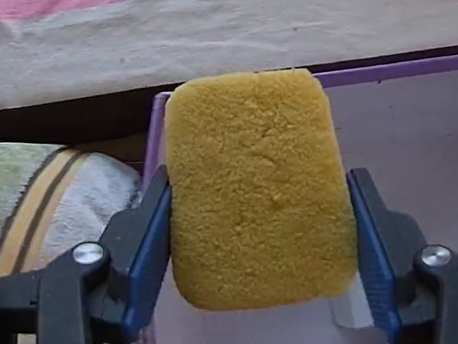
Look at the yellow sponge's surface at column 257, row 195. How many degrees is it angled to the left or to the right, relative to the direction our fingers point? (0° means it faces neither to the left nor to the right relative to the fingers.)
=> 2° right
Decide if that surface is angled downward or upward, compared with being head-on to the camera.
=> up
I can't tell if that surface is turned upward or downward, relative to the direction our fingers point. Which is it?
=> up
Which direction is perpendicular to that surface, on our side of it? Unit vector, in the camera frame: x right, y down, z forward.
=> [-0.05, -0.20, -0.98]
